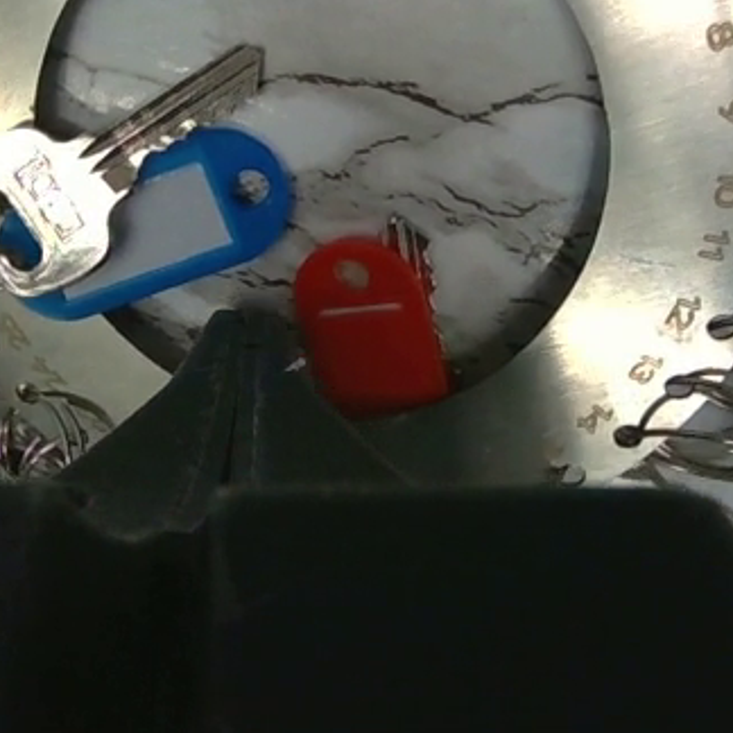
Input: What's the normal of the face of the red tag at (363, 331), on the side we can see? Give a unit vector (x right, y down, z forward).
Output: (-0.16, 0.43, -0.89)
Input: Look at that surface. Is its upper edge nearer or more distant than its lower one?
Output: nearer
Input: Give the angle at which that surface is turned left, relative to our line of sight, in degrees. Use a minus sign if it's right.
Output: 10
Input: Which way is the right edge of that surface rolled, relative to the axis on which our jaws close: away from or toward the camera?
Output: toward
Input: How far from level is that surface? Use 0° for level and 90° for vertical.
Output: 8 degrees
